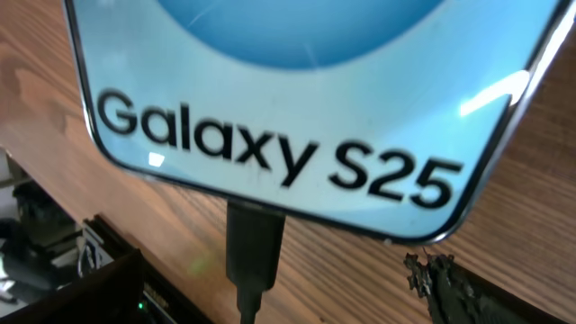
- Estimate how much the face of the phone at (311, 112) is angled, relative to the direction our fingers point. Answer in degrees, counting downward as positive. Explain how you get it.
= Normal (right, down, forward): [-0.22, 0.39, -0.90]
Fingers: [0.00, -0.42, 0.91]
Result: -1
